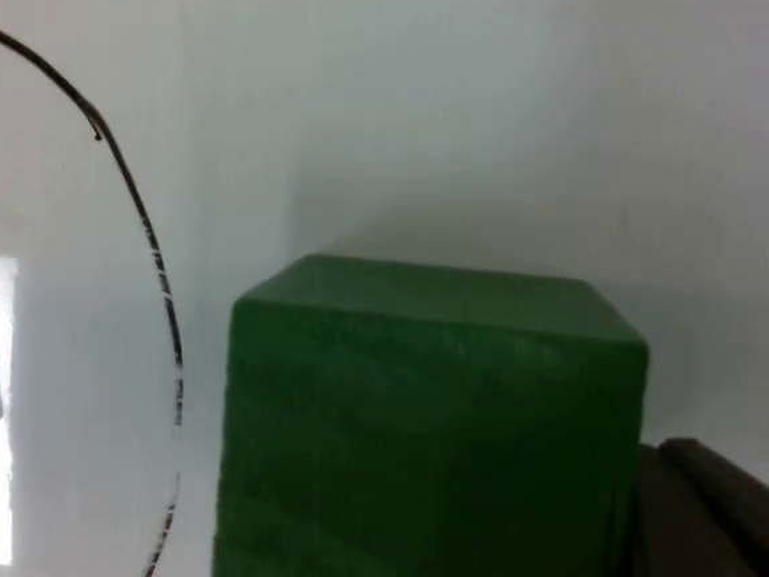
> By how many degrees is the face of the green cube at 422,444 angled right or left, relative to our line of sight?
3 degrees left.
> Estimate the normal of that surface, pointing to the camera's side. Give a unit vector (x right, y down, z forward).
x=-0.10, y=0.06, z=-0.99
